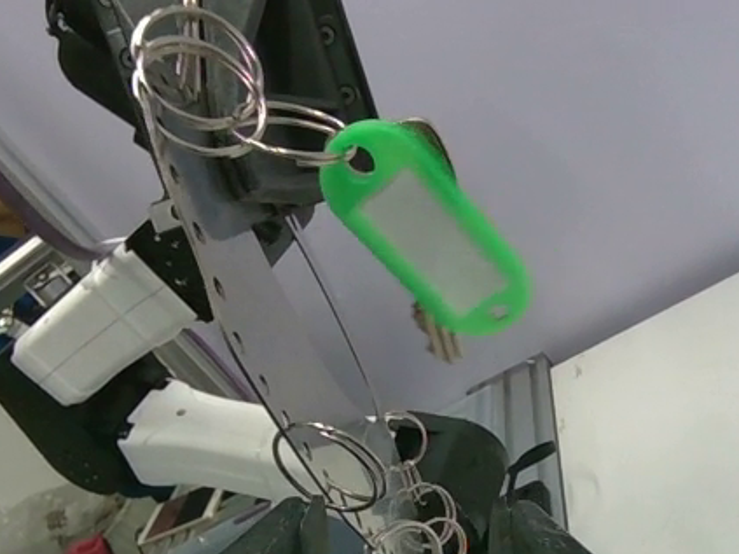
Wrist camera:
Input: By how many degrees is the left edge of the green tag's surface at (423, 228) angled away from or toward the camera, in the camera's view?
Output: 9° away from the camera
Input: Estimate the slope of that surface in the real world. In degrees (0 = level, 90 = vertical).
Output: 88°
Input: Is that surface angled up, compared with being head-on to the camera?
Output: no
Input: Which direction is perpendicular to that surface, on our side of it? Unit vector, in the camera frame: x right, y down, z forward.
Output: x=-0.20, y=0.43, z=-0.88
